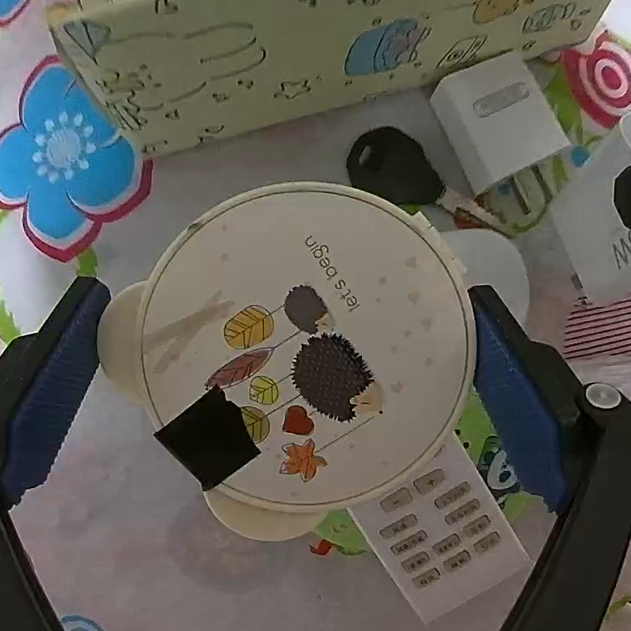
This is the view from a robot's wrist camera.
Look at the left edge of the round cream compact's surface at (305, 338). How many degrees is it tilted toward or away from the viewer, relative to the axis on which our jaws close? Away from the viewer by 4°.
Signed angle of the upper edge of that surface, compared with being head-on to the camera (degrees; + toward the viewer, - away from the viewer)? 4
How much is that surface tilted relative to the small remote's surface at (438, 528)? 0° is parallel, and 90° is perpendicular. 5°.
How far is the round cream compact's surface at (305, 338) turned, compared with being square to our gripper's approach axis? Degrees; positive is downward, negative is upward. -32
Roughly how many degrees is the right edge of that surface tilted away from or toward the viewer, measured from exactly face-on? 0°.
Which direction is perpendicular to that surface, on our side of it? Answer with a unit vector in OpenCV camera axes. x=0.01, y=0.03, z=-1.00
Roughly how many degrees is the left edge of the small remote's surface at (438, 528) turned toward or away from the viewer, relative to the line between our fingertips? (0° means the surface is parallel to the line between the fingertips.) Away from the viewer by 3°.
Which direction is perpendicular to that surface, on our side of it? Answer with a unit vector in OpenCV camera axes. x=0.02, y=-0.05, z=-1.00
